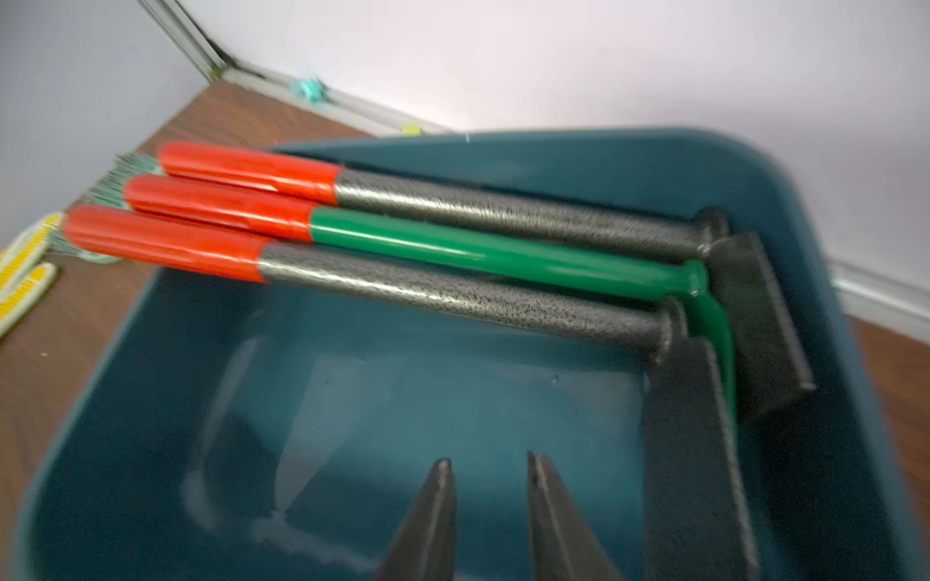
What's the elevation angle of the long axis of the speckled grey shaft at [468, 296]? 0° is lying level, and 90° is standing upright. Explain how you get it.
Ends: right [669, 337]; left [260, 254]
Axis, left to right (right, down, forward): [0.98, 0.19, -0.07]
Up: [-0.22, -0.46, -0.86]
Result: 14 degrees.
